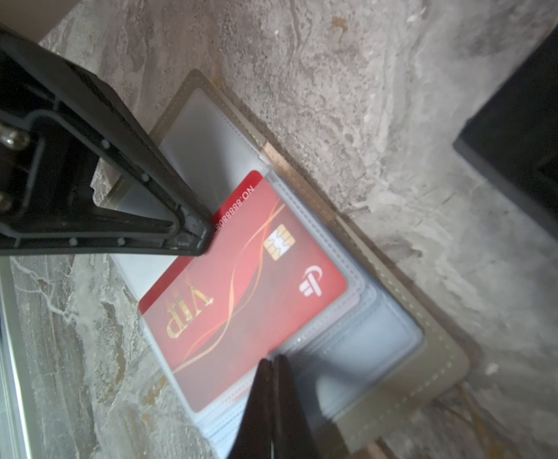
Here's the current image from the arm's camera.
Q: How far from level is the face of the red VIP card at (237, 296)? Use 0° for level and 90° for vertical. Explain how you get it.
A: Normal (right, down, forward): (-0.36, -0.05, -0.93)
Up: (-0.40, -0.08, -0.91)
Result: 3°
